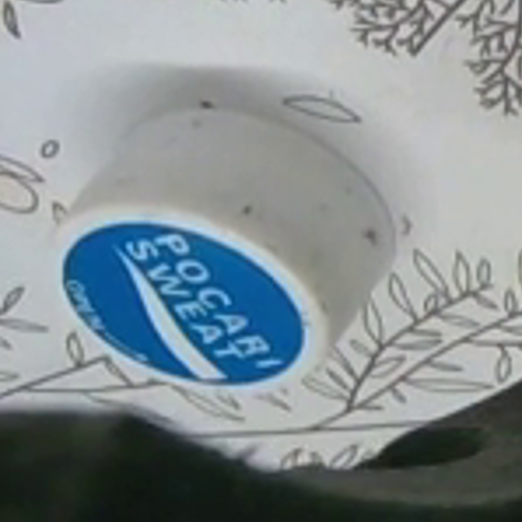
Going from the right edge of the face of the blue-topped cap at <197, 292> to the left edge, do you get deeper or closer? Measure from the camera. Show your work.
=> Normal (right, down, forward): x=-0.41, y=0.67, z=-0.61
Result: deeper
